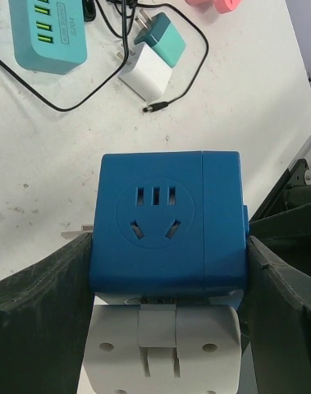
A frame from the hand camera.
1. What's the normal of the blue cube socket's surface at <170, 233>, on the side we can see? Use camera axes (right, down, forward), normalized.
[-0.12, -0.43, -0.89]
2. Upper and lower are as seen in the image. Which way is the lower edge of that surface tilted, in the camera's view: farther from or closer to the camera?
closer to the camera
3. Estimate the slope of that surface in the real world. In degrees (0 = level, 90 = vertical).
53 deg
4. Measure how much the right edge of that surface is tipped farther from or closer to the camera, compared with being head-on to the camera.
closer to the camera by 5 deg
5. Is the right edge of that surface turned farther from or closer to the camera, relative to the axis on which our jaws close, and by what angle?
closer to the camera by 3 deg
